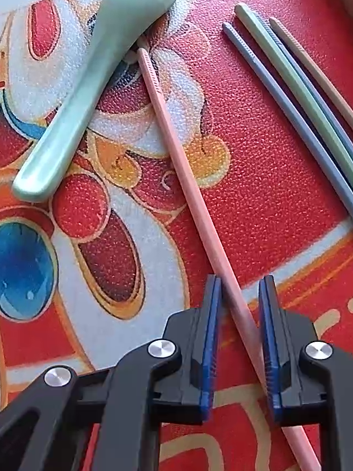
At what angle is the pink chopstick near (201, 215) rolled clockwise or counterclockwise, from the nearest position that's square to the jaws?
25 deg CCW.
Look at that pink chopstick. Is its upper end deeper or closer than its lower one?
Deeper.
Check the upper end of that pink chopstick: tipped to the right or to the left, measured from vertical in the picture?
Left.
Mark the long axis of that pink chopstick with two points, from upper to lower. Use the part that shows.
(136, 39) and (274, 387)
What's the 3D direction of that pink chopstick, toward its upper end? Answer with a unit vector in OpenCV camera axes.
(-0.35, -0.93, 0.14)
